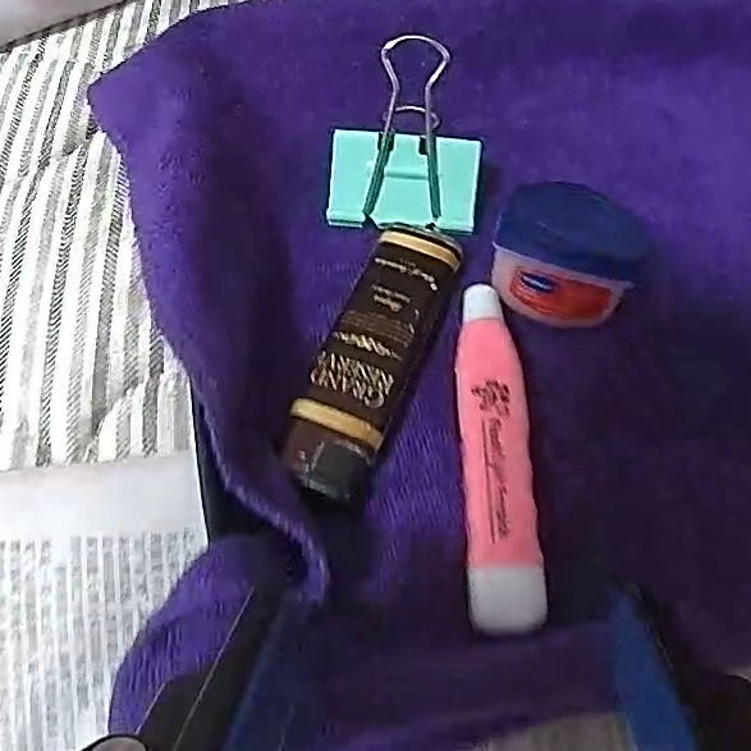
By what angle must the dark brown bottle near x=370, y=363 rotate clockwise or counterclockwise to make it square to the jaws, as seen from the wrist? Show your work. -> Ends: upper x=430, y=230; lower x=311, y=496
Axis, lower to upper (right, down, forward): [0.35, -0.81, 0.48]
Fingers: [0.09, -0.23, 0.97]
Result: turn it counterclockwise by 24 degrees
